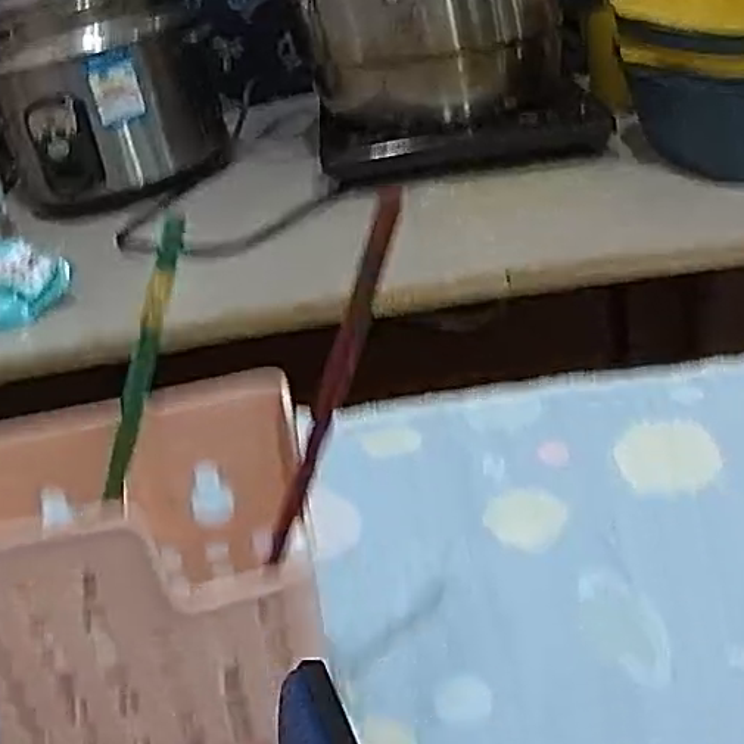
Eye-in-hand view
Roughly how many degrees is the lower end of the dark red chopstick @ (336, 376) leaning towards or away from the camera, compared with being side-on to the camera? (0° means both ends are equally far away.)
Away by 7 degrees.
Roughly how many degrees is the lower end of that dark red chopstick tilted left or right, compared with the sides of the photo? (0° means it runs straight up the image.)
Left by 18 degrees.
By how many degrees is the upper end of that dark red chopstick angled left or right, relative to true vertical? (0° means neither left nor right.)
Right by 30 degrees.
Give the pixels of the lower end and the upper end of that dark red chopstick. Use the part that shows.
(272, 565) and (395, 186)
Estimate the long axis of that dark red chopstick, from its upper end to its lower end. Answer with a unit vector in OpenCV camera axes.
[-0.32, 0.94, 0.09]
